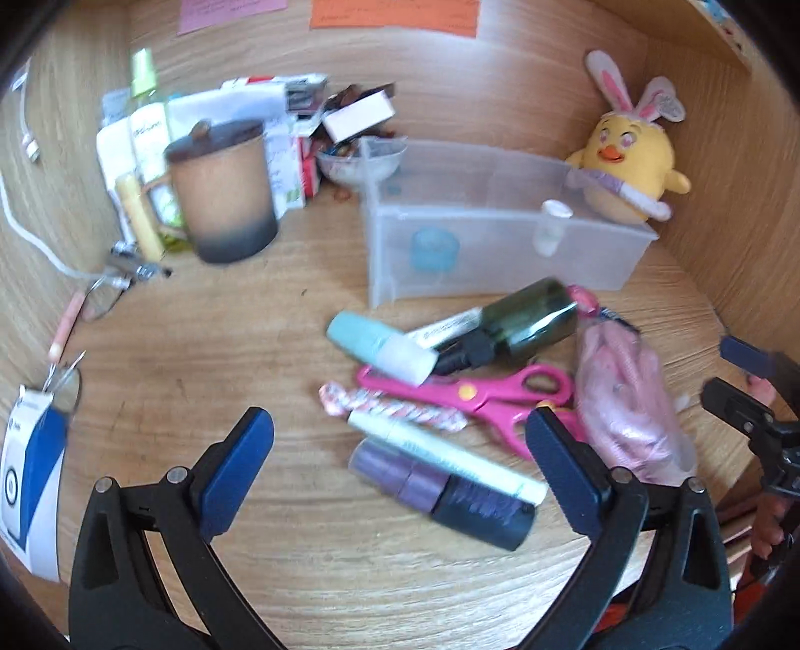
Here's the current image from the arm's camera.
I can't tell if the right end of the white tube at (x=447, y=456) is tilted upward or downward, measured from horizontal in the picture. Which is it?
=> Down
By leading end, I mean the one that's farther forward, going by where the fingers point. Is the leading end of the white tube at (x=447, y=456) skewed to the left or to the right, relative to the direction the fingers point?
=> Left
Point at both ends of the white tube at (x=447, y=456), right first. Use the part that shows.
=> (x=545, y=494) and (x=351, y=410)
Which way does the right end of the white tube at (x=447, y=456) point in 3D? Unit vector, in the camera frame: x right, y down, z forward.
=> [0.89, 0.39, -0.23]
